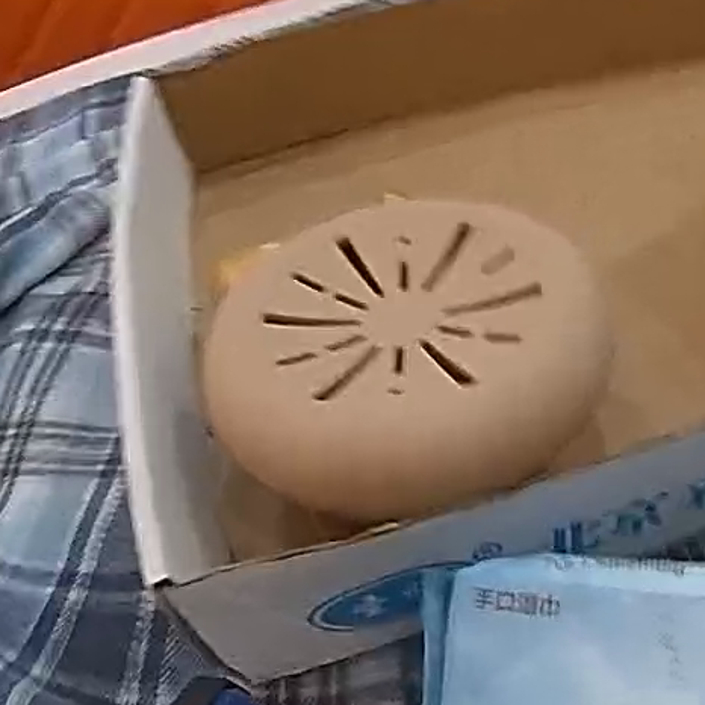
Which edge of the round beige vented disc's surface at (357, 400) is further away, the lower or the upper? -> Upper.
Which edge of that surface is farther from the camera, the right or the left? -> Left.
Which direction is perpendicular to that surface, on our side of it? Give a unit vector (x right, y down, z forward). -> x=-0.15, y=-0.71, z=-0.68
